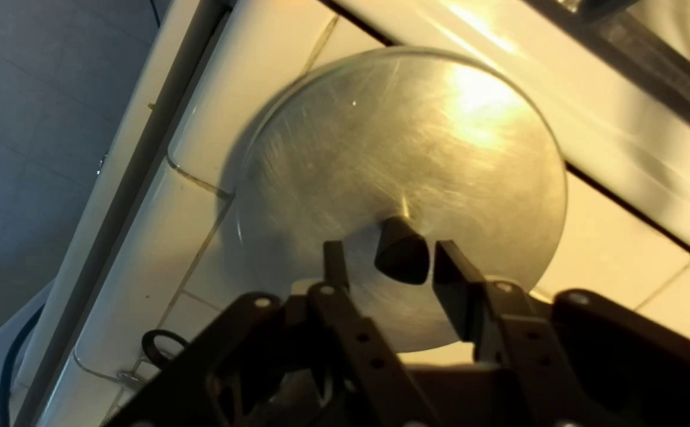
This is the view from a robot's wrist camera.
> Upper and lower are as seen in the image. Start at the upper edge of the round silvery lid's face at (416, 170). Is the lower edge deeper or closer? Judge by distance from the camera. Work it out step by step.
Normal (right, down, forward): [0.05, 0.38, -0.92]
Result: Deeper
